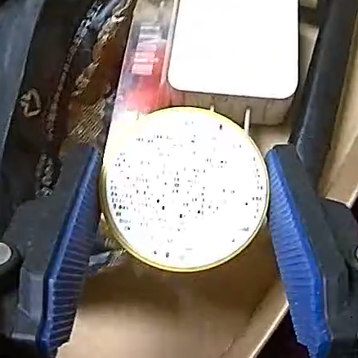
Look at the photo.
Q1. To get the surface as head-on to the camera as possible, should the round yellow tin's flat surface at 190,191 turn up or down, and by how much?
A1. Turn it down by 16 deg

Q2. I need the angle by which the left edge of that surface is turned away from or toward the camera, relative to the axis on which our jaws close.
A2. Toward by 2 deg

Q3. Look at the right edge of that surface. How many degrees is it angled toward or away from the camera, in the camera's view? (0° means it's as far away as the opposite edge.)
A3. Away by 4 deg

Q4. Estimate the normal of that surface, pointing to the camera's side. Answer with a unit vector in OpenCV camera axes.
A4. [0.05, -0.31, -0.95]

